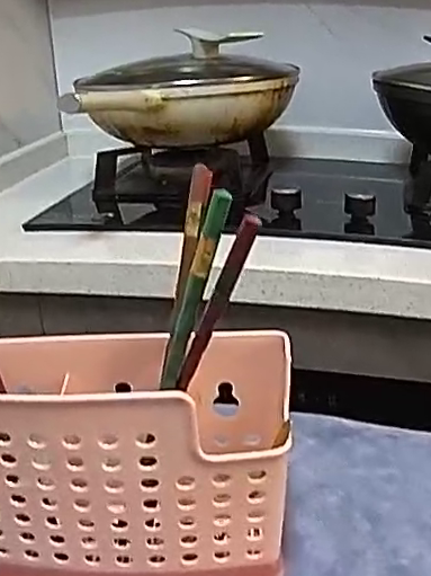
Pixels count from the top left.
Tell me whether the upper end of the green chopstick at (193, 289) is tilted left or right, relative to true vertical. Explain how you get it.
Ends: upper (223, 189); lower (163, 389)
Axis, lower to upper (right, down, forward): x=0.27, y=-0.86, z=-0.43
Up: x=-0.02, y=-0.92, z=-0.38
Result: Right.
